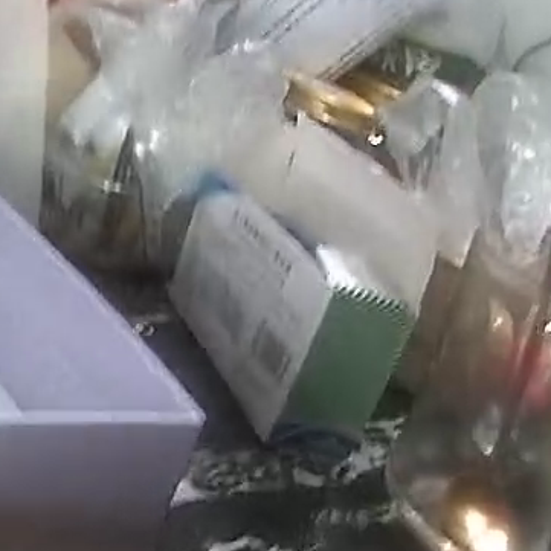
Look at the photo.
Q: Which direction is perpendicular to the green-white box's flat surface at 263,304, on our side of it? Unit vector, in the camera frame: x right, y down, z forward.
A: [-0.83, -0.17, -0.52]
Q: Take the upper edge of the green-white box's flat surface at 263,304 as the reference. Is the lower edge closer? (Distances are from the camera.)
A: Yes.
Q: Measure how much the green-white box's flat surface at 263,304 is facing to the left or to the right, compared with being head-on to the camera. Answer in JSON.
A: {"direction": "left", "degrees": 59}
